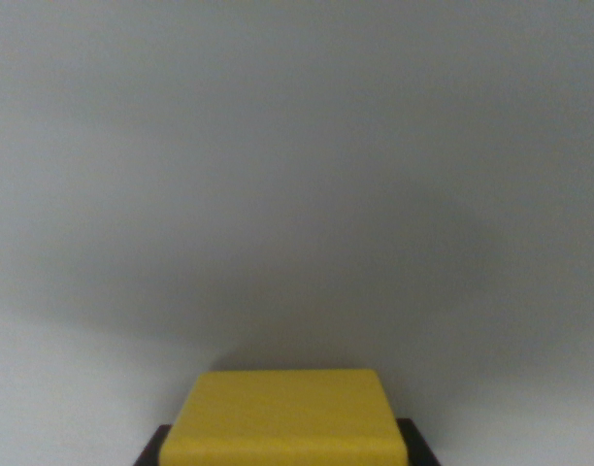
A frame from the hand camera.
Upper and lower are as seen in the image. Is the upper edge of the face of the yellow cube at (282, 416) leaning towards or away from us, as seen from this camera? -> Away
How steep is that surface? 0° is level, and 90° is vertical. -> 86 degrees
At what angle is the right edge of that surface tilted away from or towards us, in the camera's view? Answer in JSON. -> {"direction": "towards", "degrees": 1}
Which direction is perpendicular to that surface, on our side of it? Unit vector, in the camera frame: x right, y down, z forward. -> (-0.01, -0.99, -0.15)
